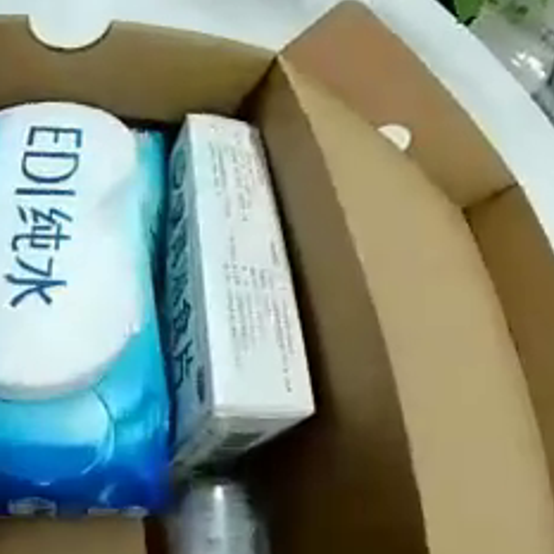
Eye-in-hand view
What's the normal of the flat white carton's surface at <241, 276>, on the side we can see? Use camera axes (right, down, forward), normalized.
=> [0.40, -0.57, -0.72]
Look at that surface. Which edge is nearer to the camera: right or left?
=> left
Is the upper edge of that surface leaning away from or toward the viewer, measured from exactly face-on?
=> away
